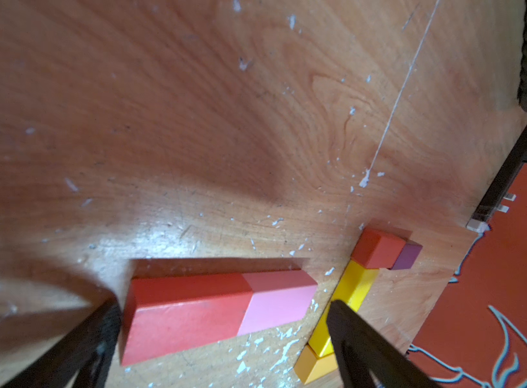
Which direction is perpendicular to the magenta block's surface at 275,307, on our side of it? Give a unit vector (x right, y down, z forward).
(0.64, 0.36, -0.69)
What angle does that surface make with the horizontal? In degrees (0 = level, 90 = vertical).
1 deg
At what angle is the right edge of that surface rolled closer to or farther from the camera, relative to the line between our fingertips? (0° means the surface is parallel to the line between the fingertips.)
29 deg farther
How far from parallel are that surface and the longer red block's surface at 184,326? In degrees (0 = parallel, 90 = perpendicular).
2 deg
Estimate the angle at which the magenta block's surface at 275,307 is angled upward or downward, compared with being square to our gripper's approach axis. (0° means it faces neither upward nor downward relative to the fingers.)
4 deg up
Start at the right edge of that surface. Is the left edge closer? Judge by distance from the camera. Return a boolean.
true
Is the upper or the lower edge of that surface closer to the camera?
upper
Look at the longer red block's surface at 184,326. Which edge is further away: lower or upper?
lower
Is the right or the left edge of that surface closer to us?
left
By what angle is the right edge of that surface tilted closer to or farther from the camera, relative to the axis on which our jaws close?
27 deg farther
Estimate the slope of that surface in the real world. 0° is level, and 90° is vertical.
2 deg
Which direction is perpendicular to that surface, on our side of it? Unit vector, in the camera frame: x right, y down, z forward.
(0.61, 0.35, -0.71)
